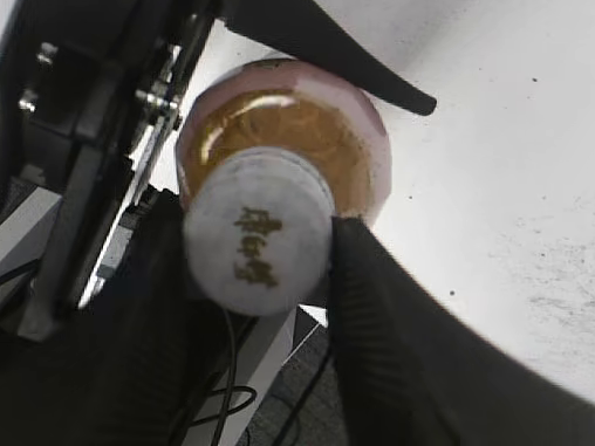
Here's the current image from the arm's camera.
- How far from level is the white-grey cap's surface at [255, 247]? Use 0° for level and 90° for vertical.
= 6°
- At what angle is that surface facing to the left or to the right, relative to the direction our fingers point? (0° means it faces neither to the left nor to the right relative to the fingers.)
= 8° left
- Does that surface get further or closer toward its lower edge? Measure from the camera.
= further
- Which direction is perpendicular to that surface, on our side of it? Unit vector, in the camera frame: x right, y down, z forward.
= (-0.05, 0.22, -0.98)
